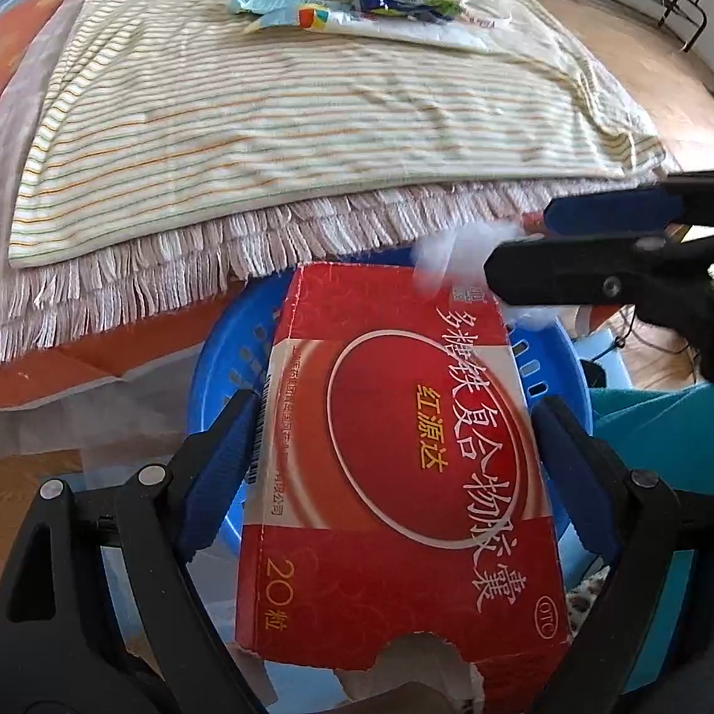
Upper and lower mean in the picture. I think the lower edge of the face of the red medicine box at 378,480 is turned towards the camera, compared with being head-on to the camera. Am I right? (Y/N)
Y
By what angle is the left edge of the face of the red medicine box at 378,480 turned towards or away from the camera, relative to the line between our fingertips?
4 degrees towards the camera
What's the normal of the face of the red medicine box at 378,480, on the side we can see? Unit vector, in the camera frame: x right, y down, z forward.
[0.01, -0.58, -0.81]
